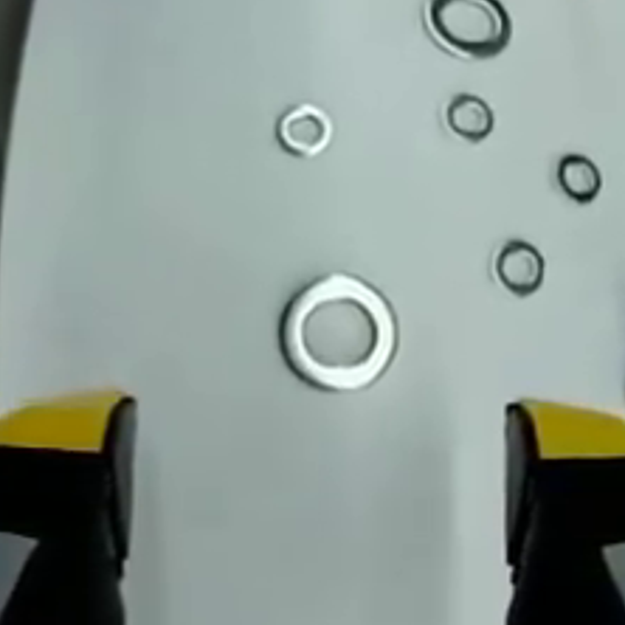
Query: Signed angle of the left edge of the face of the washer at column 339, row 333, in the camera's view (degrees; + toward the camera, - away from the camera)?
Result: 5
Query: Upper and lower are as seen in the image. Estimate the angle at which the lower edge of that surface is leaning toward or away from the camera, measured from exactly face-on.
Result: 7° toward
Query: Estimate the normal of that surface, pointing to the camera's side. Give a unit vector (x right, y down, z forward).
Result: [0.04, -0.15, -0.99]
